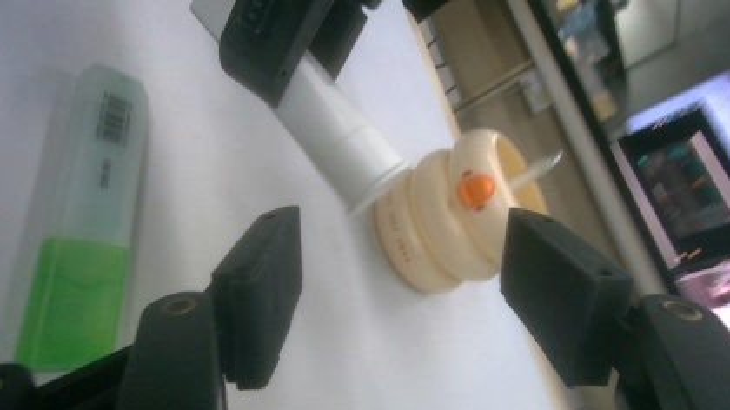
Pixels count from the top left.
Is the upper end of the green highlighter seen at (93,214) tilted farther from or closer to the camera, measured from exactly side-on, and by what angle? Farther by 27°.
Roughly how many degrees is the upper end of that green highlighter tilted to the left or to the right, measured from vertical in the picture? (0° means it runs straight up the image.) Right by 9°.
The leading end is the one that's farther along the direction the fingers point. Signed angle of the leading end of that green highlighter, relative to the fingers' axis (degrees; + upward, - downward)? 47
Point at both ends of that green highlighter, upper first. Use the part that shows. (117,70) and (67,368)
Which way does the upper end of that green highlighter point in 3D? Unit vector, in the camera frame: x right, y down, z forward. (-0.15, -0.89, 0.43)
